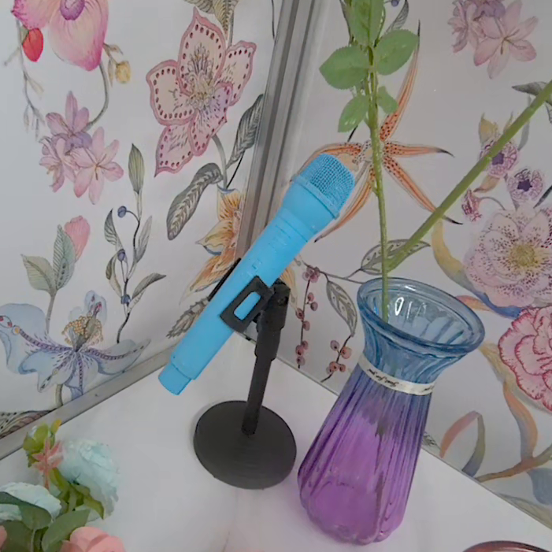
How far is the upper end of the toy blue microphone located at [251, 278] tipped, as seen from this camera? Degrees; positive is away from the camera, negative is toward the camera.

-5

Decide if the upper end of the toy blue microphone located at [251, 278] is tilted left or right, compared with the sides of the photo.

right

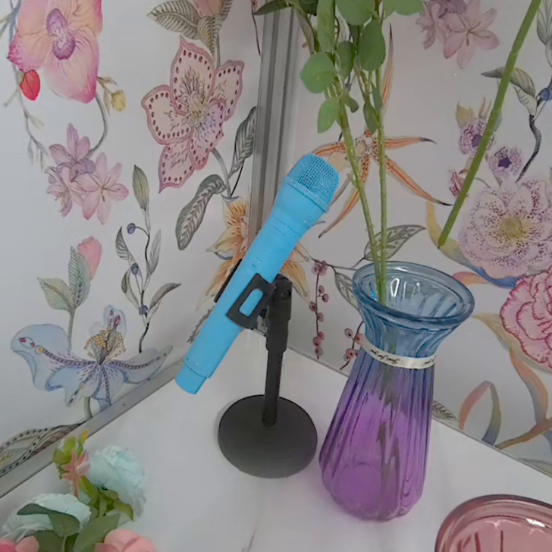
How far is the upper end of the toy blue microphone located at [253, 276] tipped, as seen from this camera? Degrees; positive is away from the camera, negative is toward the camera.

-6

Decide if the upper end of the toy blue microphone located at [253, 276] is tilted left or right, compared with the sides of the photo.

right

